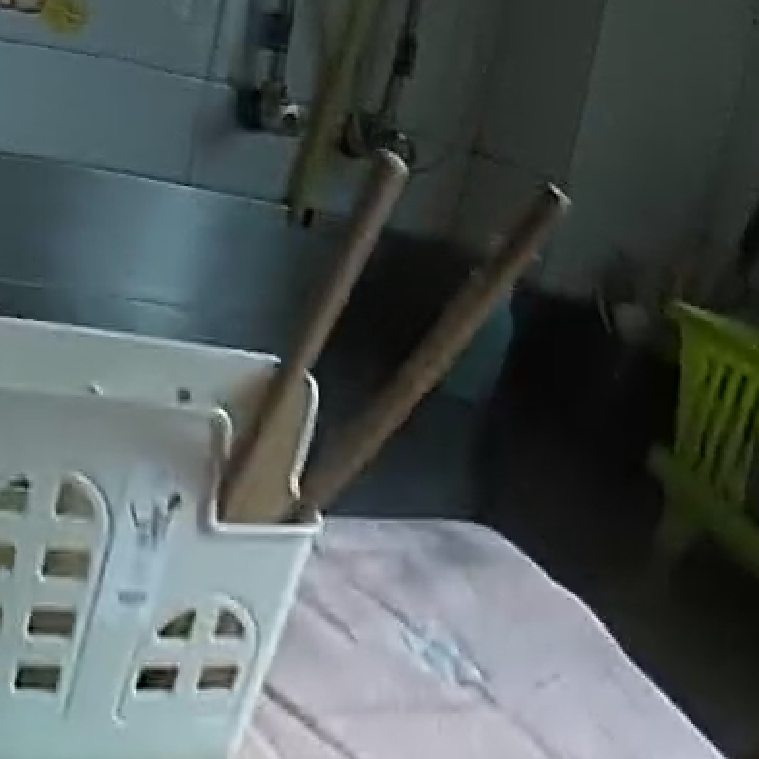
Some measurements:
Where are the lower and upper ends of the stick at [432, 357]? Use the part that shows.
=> [298, 522] and [561, 190]
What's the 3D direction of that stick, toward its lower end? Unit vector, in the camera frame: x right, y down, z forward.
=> [-0.56, 0.70, 0.45]
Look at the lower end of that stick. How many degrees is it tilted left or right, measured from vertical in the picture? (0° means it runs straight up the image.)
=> left by 38°
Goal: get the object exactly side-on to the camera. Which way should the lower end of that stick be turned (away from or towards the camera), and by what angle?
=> turn it towards the camera by 25°
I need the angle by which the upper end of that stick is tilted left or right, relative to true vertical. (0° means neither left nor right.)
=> right by 20°
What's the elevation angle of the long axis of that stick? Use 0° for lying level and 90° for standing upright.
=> 66°
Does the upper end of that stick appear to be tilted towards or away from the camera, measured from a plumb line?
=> towards
